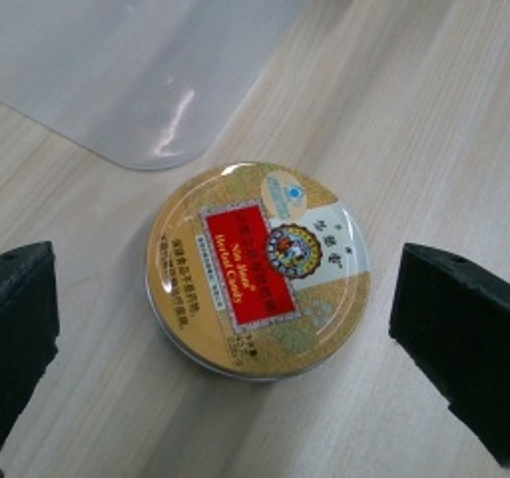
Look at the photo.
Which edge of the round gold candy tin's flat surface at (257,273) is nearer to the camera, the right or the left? left
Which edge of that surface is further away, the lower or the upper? upper
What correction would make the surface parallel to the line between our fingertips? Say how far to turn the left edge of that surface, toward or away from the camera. turn it 1° away from the camera
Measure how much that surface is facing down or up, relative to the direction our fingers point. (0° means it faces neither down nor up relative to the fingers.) 40° up
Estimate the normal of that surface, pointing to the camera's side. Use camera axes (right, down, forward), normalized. (0.16, -0.37, -0.91)
